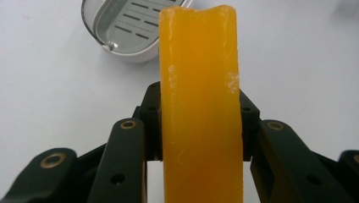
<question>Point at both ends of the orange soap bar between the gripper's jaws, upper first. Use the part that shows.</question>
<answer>x=195, y=4 and x=206, y=202</answer>
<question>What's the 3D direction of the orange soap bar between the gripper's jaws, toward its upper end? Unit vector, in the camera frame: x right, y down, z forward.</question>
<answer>[-0.05, -1.00, 0.02]</answer>
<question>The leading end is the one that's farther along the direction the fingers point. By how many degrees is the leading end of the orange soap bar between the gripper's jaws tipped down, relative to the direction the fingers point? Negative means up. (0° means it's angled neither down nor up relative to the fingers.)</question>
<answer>-71</answer>
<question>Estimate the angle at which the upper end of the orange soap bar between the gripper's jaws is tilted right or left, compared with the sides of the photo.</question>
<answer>left by 3°</answer>
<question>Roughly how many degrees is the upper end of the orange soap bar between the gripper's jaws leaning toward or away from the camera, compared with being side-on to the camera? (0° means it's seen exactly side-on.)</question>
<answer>away from the camera by 1°</answer>
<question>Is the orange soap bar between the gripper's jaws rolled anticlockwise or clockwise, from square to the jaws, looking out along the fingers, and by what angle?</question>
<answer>anticlockwise by 3°</answer>
